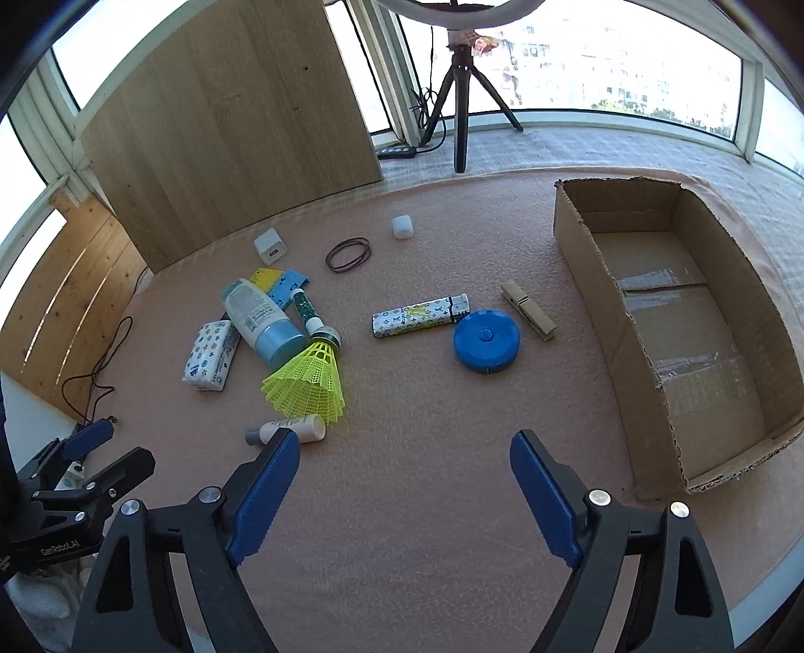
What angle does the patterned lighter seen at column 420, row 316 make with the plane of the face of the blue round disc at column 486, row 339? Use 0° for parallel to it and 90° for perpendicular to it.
1°
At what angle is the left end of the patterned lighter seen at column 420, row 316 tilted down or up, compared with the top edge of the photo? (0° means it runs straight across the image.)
Down by 13°
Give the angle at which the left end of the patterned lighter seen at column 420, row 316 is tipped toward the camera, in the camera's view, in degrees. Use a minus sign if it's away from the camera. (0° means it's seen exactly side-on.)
-5
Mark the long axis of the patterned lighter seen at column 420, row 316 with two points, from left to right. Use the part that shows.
column 371, row 327 and column 469, row 305
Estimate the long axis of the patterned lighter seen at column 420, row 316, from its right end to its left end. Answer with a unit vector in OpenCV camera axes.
(-0.96, 0.22, 0.15)
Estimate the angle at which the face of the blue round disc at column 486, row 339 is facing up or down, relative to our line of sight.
Up by 29°
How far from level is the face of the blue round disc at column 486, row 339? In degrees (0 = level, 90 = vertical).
3°
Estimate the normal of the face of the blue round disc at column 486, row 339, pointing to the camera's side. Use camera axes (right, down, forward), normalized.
(-0.26, -0.52, -0.82)
